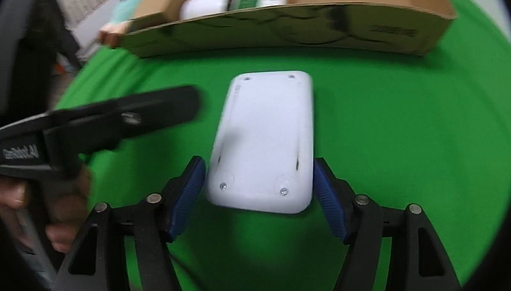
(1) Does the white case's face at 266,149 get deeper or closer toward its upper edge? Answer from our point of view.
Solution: deeper
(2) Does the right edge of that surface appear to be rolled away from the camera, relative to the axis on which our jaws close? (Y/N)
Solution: N
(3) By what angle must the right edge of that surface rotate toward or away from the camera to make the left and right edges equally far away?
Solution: turn it 8 degrees away from the camera
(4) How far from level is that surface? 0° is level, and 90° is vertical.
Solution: 4 degrees
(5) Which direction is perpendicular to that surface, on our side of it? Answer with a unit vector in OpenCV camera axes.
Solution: x=-0.17, y=-0.43, z=-0.89
